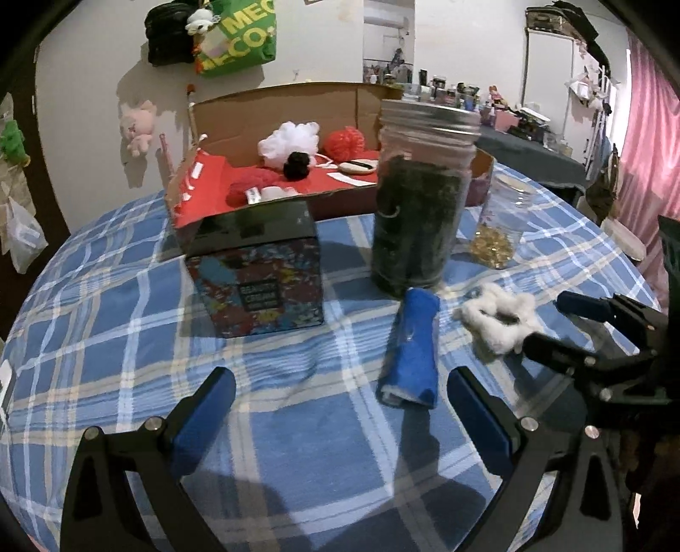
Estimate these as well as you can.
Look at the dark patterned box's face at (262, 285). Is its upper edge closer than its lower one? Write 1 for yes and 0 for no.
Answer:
1
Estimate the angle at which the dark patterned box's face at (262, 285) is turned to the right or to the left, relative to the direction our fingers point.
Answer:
Right by 14 degrees
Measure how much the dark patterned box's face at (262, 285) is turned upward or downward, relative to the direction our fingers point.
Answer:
Down by 30 degrees
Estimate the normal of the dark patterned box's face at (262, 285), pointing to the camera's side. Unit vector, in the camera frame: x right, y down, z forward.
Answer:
x=0.21, y=0.65, z=-0.73
